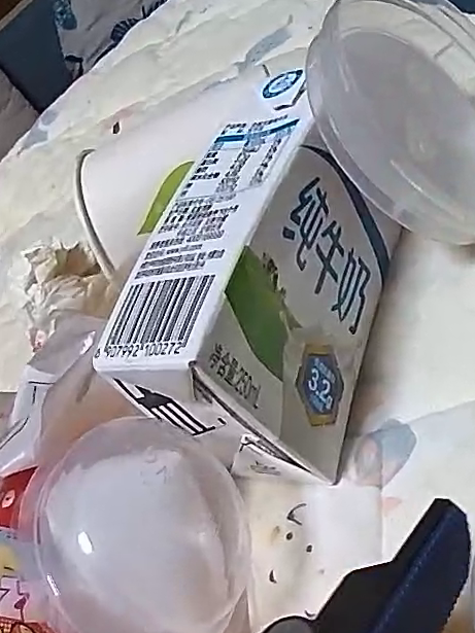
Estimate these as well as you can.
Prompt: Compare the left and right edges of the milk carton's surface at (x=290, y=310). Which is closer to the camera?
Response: the left edge

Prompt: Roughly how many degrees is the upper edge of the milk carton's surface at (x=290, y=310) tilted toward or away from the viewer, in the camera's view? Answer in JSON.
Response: {"direction": "away", "degrees": 4}

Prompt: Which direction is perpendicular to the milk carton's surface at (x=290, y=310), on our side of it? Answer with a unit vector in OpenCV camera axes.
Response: x=0.74, y=-0.04, z=-0.67

